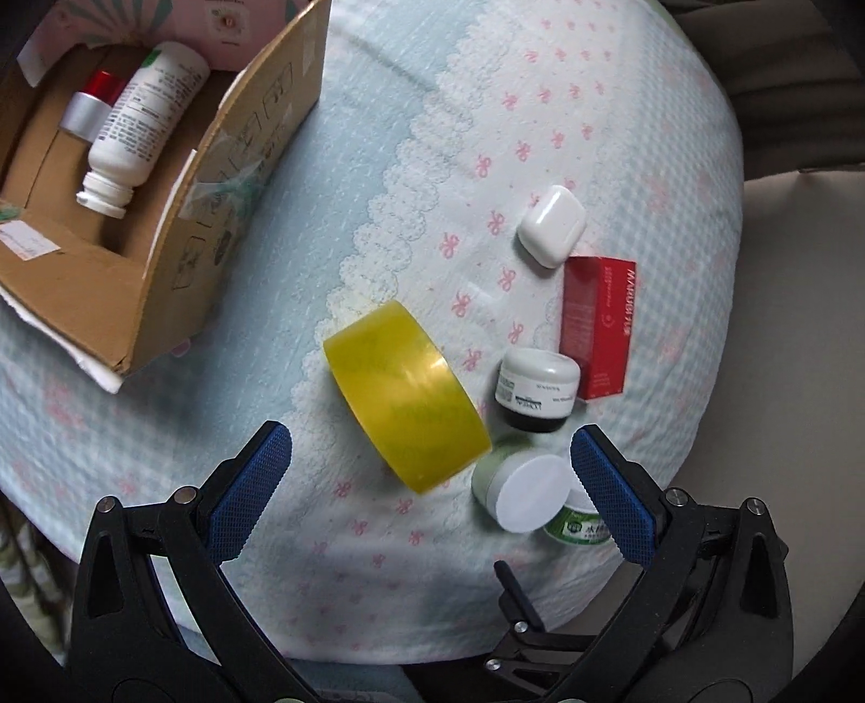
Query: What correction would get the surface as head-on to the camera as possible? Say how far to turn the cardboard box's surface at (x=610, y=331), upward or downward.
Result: Turn it up by 14 degrees.
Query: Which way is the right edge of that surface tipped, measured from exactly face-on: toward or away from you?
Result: Away.
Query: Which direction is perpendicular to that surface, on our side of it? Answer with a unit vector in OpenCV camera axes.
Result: x=0.24, y=0.23, z=-0.94
